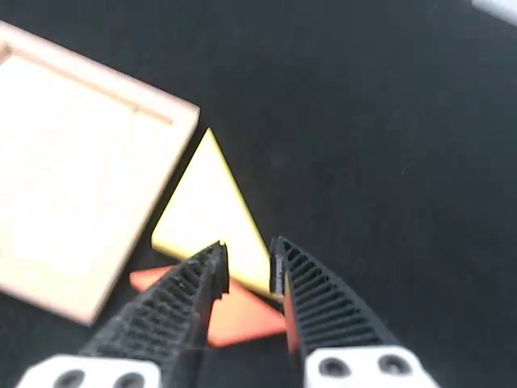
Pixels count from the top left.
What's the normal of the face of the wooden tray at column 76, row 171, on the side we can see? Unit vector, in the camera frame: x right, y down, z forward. x=0.24, y=-0.40, z=-0.89
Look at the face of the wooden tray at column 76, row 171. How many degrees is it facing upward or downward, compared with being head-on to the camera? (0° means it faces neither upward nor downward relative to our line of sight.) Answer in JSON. {"direction": "up", "degrees": 27}
